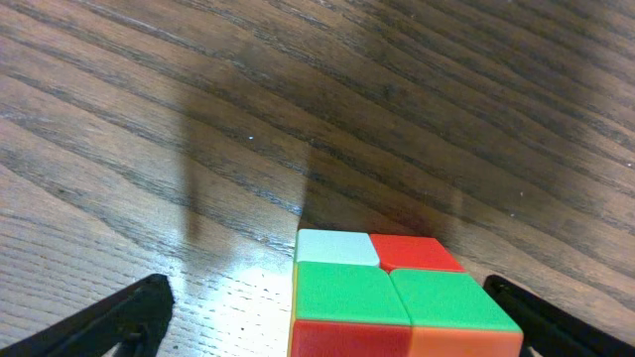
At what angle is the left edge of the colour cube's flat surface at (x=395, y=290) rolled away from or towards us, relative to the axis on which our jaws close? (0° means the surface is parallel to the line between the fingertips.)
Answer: Towards by 5°.
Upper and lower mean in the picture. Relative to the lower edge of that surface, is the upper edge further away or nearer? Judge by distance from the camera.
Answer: Further away.
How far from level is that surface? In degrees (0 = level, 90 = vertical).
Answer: 89°.
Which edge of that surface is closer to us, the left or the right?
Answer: Left.
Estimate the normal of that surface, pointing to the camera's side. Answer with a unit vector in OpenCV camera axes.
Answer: x=0.09, y=-0.97, z=-0.22
